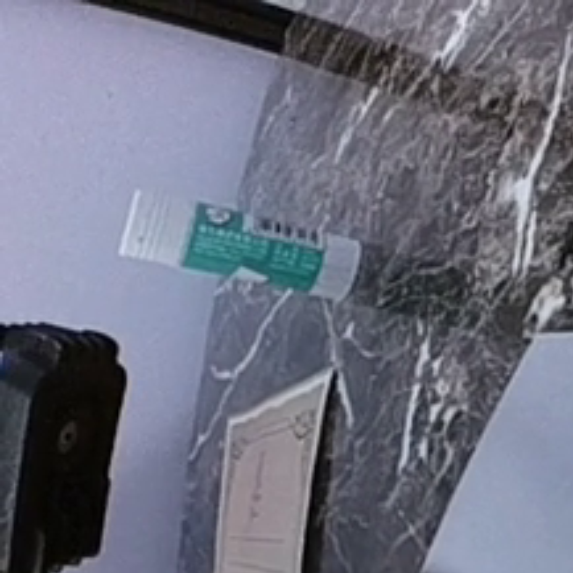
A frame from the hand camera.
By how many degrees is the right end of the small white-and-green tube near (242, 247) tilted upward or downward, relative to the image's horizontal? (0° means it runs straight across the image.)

Down by 13°.

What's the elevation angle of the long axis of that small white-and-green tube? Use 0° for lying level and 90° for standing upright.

89°.

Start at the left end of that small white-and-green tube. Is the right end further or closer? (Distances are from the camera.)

Further.

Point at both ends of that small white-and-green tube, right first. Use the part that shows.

(355, 275) and (127, 221)

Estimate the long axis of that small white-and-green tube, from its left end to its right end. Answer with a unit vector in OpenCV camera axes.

[0.94, 0.24, 0.22]

